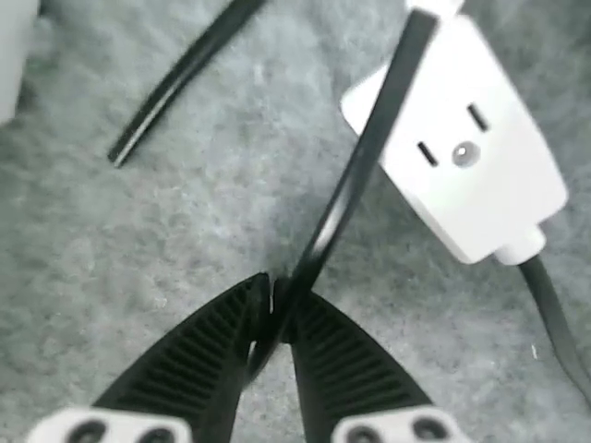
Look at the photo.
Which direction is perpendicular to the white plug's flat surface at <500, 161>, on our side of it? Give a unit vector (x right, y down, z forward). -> x=-0.04, y=0.36, z=-0.93
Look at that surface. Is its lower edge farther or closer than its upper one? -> farther
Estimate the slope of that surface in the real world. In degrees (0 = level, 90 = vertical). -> 3°
